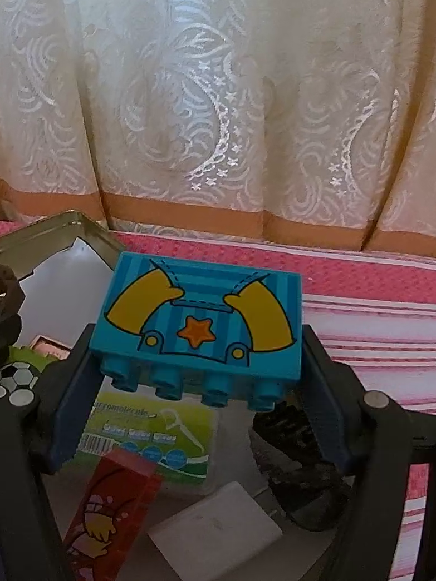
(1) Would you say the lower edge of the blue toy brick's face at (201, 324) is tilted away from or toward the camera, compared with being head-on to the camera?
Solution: Toward the camera
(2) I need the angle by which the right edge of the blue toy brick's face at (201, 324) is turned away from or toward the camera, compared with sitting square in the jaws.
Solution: 2° toward the camera
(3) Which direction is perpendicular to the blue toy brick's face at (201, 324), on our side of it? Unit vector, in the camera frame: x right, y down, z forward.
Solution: [0.03, -0.53, -0.85]
